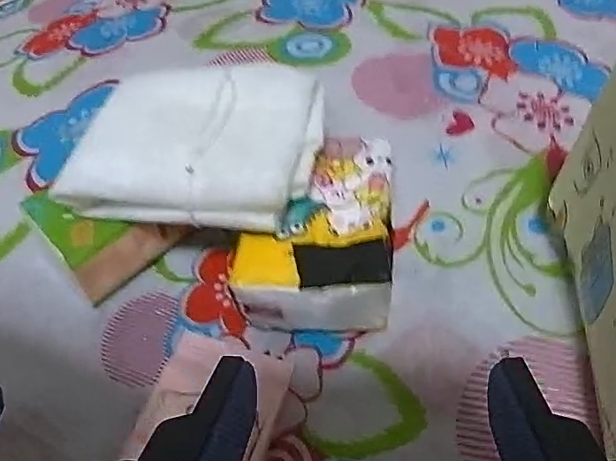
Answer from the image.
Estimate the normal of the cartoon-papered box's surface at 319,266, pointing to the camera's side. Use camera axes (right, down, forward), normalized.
(-0.06, -0.68, -0.73)
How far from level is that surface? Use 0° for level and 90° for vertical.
1 deg
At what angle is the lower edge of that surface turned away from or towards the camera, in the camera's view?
39 deg towards
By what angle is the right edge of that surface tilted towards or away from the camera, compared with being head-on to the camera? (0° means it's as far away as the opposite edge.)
3 deg towards
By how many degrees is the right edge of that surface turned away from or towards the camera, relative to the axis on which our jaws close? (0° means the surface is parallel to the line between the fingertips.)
1 deg away
